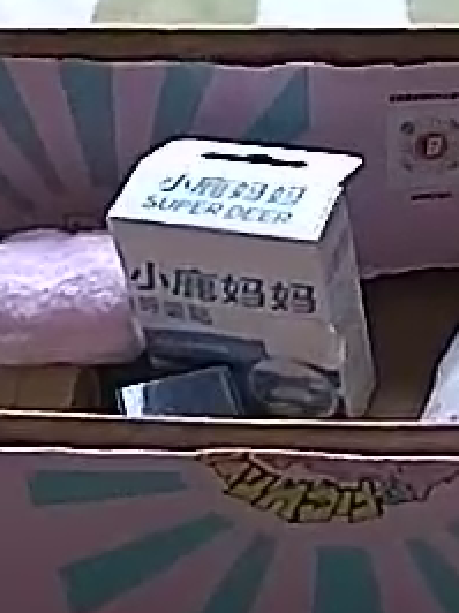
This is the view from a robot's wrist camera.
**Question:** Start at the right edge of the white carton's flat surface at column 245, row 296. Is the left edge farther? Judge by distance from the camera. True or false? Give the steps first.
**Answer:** Normal (right, down, forward): (-0.37, 0.67, -0.65)
Result: true

